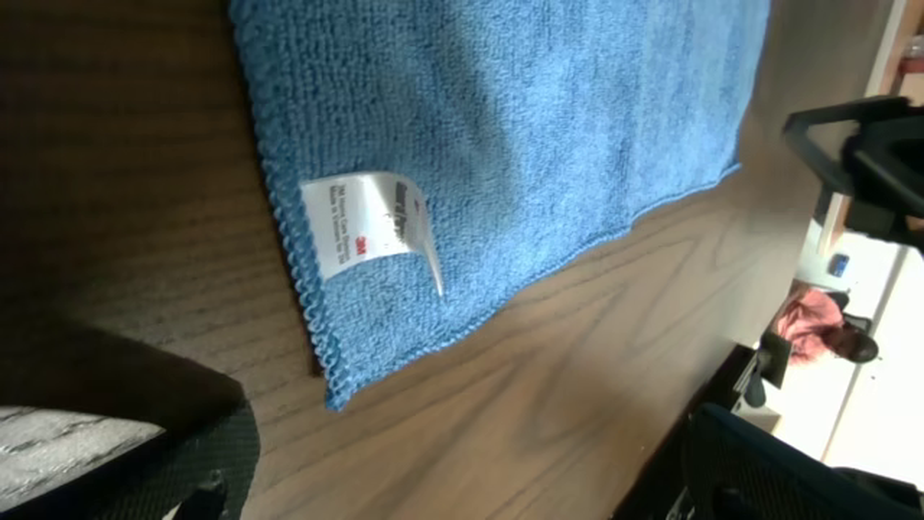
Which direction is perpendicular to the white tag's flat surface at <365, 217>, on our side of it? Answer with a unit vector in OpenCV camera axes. (0.68, 0.35, -0.65)
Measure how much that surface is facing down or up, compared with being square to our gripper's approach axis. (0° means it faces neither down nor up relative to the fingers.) 2 degrees down
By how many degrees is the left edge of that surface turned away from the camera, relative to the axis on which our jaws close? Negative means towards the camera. -43
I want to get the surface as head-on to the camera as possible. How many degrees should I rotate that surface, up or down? turn it 20 degrees up
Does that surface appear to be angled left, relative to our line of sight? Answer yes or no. no
